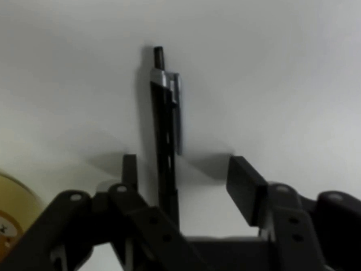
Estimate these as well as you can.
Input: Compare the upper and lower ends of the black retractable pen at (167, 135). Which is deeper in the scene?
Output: lower
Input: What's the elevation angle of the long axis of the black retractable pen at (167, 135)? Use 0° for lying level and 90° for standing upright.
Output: 2°
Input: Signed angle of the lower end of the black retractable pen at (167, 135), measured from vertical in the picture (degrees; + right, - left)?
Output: 2
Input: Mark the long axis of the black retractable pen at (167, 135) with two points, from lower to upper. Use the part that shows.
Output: (169, 224) and (164, 46)
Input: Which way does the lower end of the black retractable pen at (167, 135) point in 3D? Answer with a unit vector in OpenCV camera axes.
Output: (0.01, 0.93, 0.37)
